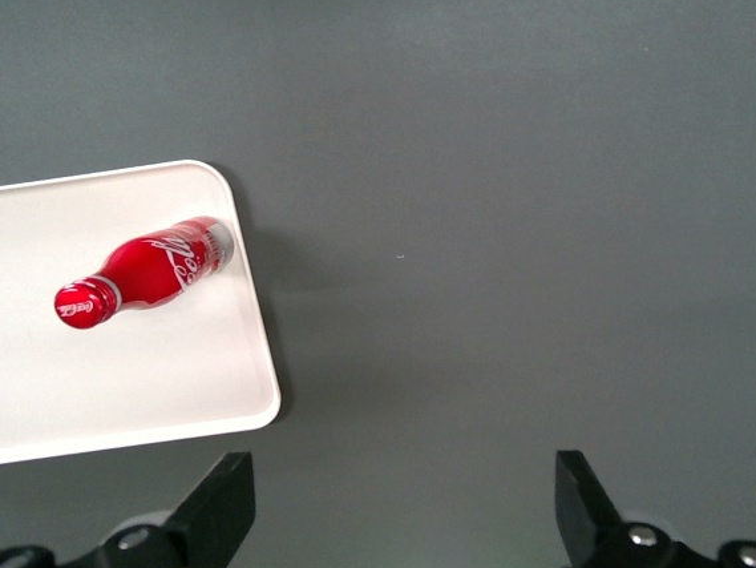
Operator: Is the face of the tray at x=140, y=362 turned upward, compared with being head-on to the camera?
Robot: No
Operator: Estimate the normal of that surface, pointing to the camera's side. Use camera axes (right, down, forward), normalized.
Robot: (-0.06, 0.26, -0.97)
